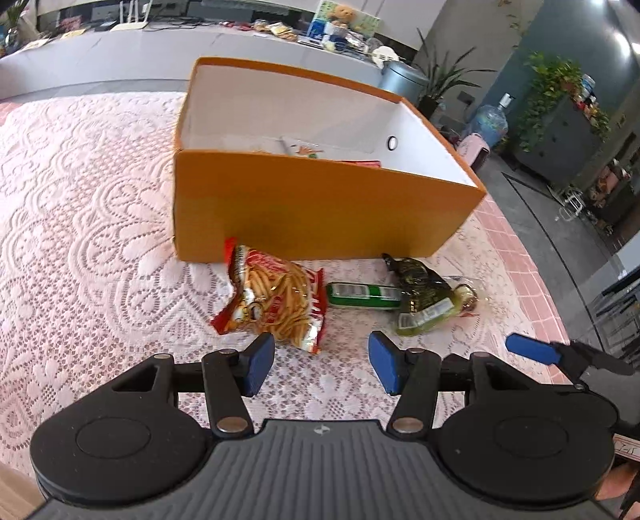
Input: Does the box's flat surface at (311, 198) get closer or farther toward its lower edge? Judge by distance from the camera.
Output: Farther
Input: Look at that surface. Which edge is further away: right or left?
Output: Right
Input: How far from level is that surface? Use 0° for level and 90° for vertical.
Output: 89°
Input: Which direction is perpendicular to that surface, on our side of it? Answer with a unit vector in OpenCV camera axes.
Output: x=0.25, y=0.81, z=-0.53
